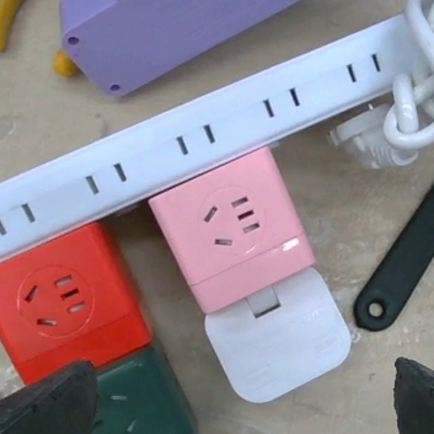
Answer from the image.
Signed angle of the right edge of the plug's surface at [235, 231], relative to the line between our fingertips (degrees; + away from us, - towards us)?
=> 10
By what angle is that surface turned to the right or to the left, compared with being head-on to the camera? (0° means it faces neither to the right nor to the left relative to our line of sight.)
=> 8 deg to the right
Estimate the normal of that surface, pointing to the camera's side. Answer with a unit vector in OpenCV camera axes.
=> [0.11, 0.01, -0.99]
